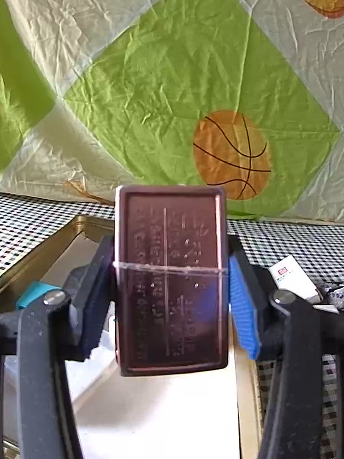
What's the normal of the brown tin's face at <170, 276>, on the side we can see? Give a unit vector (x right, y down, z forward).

[0.12, -0.10, -0.99]

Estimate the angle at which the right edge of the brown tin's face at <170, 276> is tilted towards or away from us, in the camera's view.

Away by 7°

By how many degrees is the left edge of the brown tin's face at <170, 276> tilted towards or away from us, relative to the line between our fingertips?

Towards by 6°

